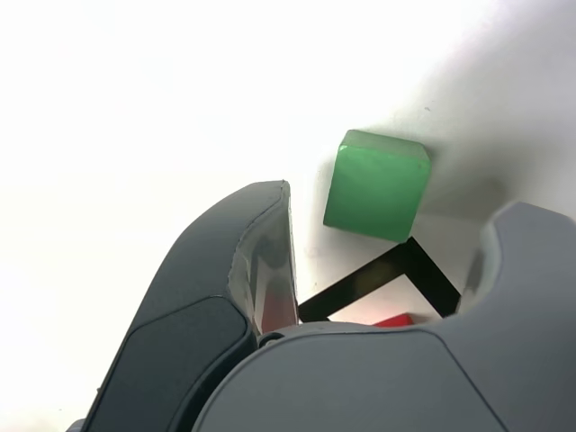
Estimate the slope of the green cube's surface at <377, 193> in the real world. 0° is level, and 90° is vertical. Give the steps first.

Normal (right, down, forward): [-0.25, 0.38, -0.89]
Up: [-0.23, 0.40, -0.89]
Result: 2 degrees

